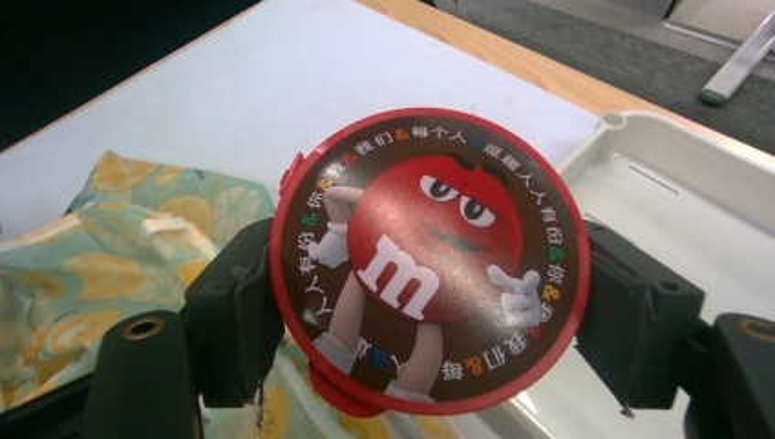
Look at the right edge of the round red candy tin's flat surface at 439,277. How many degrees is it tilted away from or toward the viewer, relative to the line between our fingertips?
0°

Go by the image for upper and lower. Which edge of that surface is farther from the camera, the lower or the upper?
upper

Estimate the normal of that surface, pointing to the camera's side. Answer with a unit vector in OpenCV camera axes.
(0.01, -0.29, -0.96)

